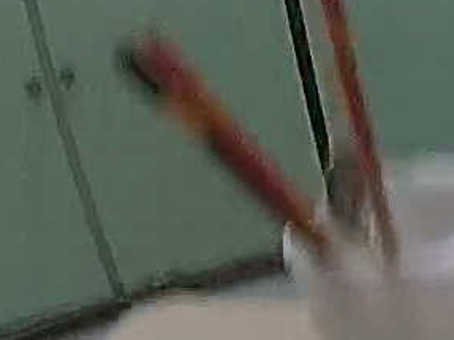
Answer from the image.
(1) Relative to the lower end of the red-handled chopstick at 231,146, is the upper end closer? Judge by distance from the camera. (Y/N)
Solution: Y
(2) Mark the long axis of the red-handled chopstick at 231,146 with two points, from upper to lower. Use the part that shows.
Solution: 130,37 and 335,254
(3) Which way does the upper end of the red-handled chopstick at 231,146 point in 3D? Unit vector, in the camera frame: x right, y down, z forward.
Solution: x=-0.63, y=-0.63, z=-0.45
